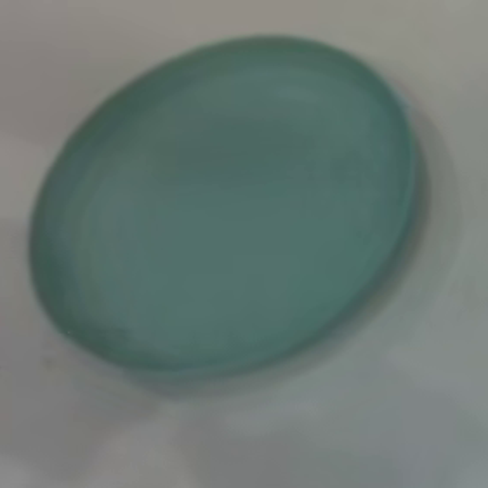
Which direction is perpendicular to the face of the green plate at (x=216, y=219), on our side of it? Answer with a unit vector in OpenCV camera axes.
[-0.38, -0.55, -0.74]

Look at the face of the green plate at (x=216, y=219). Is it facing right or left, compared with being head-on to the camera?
left

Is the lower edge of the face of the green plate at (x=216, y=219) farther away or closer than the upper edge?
closer

